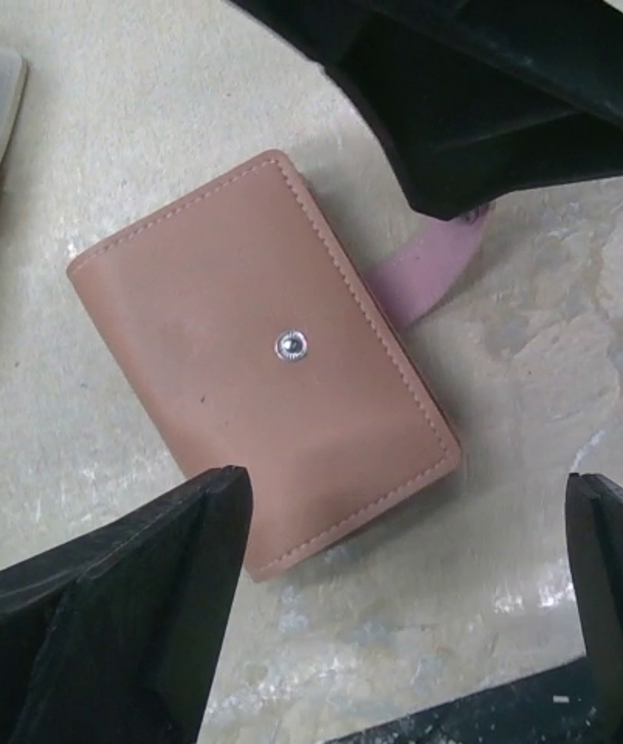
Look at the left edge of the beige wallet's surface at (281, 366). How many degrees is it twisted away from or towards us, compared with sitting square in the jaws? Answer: 1° towards.
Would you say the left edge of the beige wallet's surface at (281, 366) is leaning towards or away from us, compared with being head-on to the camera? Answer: Away.
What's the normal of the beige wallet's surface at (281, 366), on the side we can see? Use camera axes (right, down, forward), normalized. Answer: (-0.16, -0.07, -0.99)
